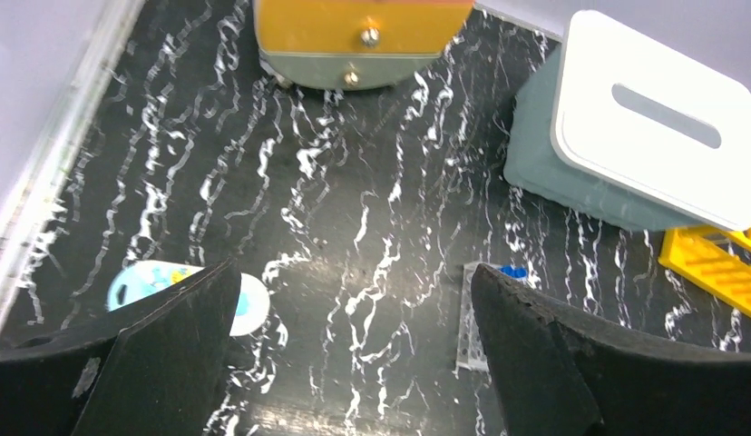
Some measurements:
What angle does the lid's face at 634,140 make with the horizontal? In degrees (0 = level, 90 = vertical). 2 degrees.
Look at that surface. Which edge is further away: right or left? Right.
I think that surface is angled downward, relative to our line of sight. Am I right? No.
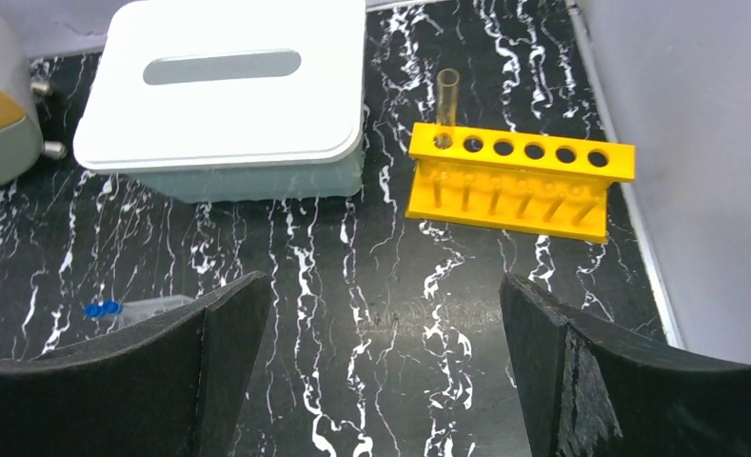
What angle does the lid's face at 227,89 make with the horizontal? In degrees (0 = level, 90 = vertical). 1 degree.
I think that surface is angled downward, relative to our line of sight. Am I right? No.
